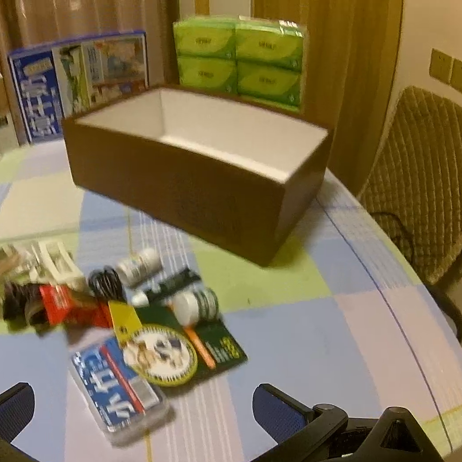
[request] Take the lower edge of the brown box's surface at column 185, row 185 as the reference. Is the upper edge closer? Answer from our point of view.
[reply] Yes.
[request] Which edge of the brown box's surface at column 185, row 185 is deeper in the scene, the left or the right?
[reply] Left.
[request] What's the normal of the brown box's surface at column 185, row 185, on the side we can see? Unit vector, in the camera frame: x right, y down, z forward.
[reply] x=-0.49, y=0.50, z=-0.71
